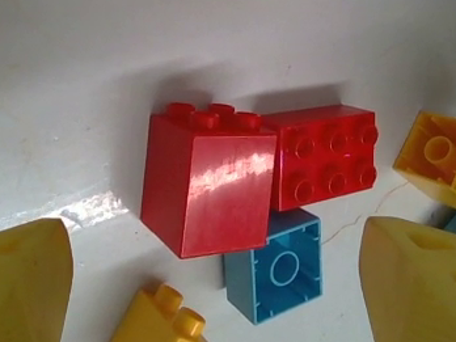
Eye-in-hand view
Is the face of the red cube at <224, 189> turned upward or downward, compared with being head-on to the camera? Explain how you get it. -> Normal (right, down, forward): x=0.51, y=0.27, z=-0.82
Result: Downward.
